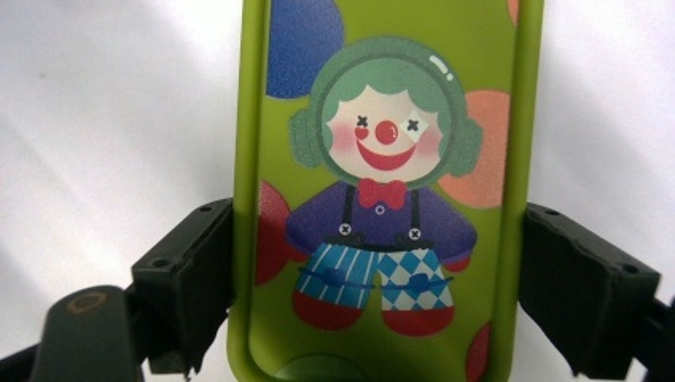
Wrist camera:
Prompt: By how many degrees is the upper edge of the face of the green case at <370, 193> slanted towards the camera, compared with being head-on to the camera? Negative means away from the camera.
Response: 3

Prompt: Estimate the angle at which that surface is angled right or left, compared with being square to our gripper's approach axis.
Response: 2 degrees left

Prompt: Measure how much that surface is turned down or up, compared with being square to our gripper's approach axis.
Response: 16 degrees up

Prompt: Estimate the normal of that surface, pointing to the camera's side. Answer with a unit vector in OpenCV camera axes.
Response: [-0.02, 0.04, -1.00]

